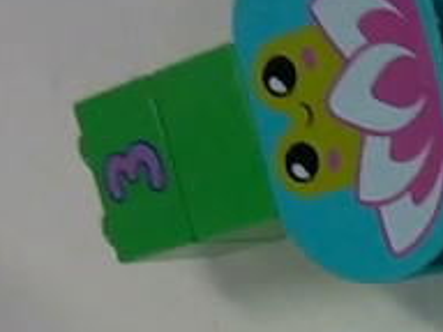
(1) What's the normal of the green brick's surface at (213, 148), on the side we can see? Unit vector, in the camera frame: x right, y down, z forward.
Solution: [-0.60, -0.01, -0.80]
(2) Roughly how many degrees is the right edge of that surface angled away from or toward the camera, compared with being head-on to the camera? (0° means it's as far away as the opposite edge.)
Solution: 38 degrees toward the camera.
